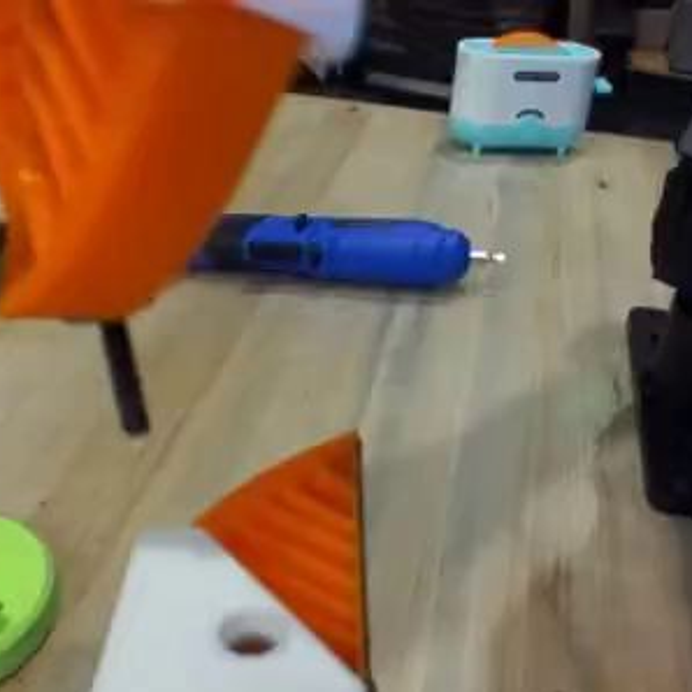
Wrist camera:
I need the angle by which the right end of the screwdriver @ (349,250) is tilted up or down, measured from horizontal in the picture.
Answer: down by 4°
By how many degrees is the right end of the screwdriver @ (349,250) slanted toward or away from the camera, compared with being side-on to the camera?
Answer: toward by 4°
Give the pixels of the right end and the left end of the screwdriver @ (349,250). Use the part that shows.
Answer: (504,260) and (191,241)
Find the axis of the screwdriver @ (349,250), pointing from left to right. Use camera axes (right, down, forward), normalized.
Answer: x=1.00, y=0.07, z=-0.07
